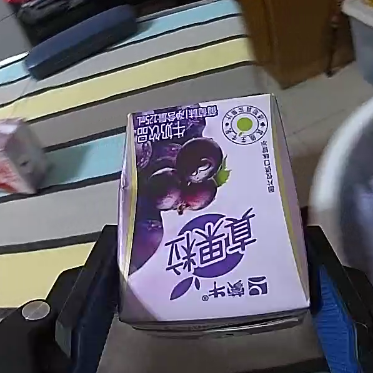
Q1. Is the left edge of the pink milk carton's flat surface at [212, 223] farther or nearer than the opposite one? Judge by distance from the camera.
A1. farther

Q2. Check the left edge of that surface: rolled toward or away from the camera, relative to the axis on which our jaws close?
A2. away

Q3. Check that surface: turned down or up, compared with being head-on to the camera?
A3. up

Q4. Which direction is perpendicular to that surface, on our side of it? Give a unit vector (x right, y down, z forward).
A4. (-0.20, -0.45, -0.87)

